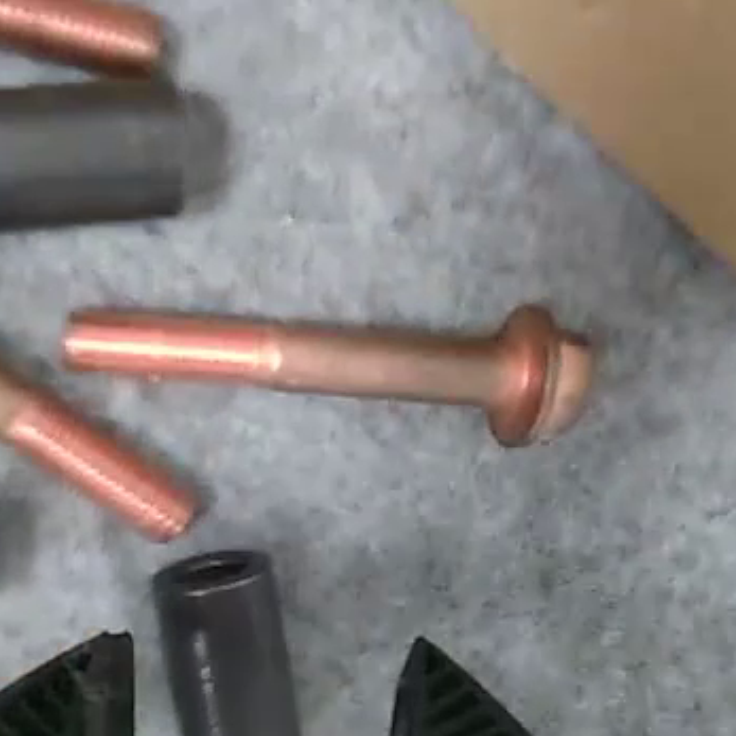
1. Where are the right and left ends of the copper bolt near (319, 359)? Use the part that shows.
(592, 383) and (62, 335)
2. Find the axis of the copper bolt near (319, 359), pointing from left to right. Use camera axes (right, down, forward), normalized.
x=0.95, y=0.10, z=0.30
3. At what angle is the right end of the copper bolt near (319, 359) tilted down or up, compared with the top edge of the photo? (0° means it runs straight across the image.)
Down by 5 degrees
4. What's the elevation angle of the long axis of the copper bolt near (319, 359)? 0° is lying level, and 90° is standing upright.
4 degrees
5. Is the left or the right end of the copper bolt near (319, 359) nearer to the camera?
The left end
